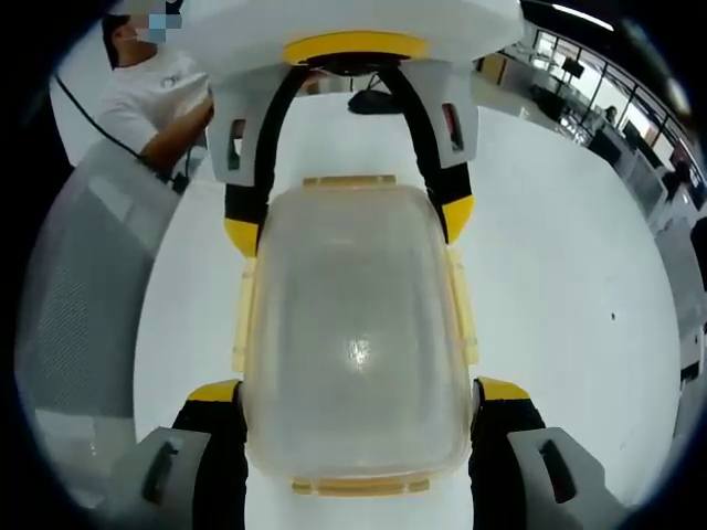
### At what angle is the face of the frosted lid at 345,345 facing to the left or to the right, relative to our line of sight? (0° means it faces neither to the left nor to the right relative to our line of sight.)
0 degrees

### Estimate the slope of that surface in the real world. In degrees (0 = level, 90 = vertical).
4 degrees

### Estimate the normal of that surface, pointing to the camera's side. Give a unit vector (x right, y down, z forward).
x=0.03, y=-0.43, z=-0.90

